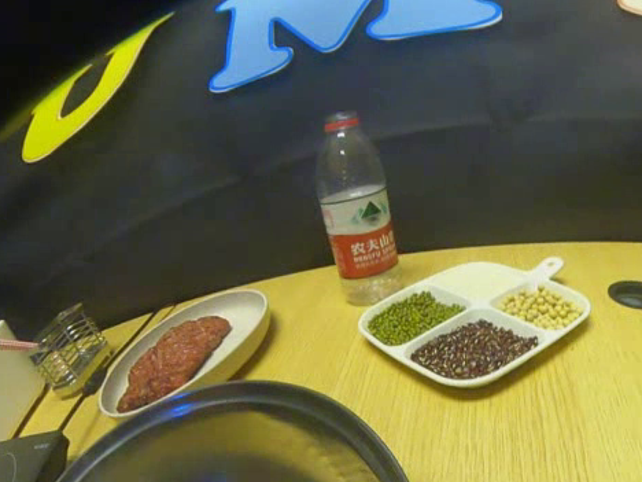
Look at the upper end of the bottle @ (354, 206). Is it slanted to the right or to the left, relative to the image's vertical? To the left
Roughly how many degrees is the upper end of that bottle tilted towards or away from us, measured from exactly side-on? 5° towards us
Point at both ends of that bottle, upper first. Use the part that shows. (339, 112) and (376, 302)
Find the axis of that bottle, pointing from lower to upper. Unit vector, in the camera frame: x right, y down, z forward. x=-0.25, y=-0.96, z=-0.14
